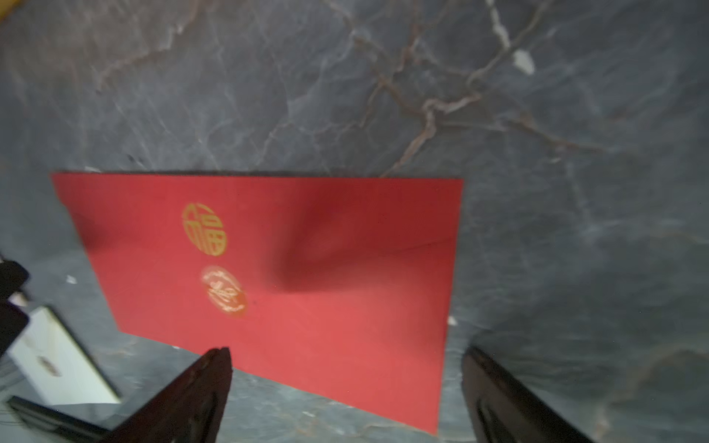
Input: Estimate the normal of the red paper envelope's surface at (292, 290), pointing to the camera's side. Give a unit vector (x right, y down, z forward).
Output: (-0.31, 0.36, -0.88)
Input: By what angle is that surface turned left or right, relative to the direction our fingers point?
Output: Left by 19 deg
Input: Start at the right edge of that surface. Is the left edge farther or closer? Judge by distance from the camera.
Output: Farther
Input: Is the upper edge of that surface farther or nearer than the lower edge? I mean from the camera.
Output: Nearer
